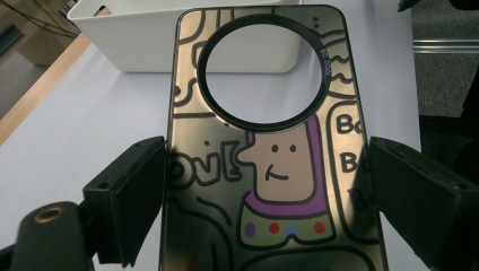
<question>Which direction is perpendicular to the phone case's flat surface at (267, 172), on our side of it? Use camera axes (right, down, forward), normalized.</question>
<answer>x=-0.03, y=-0.32, z=-0.95</answer>
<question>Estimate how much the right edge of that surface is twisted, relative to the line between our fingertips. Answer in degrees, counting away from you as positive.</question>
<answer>-2</answer>
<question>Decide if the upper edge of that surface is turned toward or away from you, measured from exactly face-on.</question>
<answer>Away from me.</answer>
